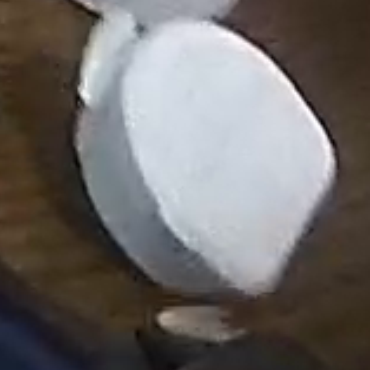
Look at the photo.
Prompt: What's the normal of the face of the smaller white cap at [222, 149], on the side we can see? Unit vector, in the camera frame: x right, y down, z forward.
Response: x=0.59, y=-0.39, z=-0.71

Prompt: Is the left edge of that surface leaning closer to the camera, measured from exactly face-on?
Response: yes

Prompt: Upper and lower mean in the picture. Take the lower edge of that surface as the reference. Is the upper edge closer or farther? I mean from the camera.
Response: farther

